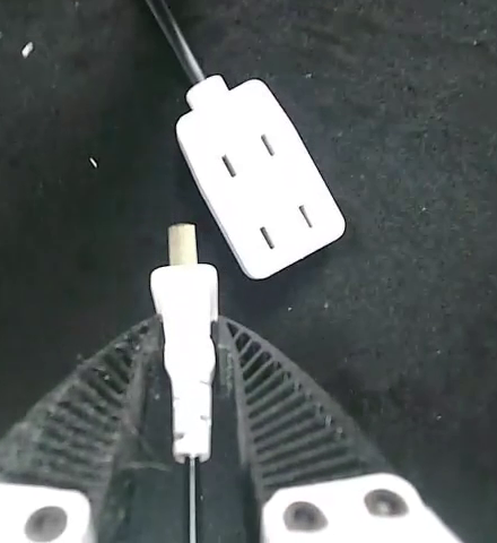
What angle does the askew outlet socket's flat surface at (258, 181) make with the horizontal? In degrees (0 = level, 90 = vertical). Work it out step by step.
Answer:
Normal (right, down, forward): x=0.03, y=-0.01, z=-1.00
Up: x=0.10, y=0.04, z=-0.99
Result: 5 degrees
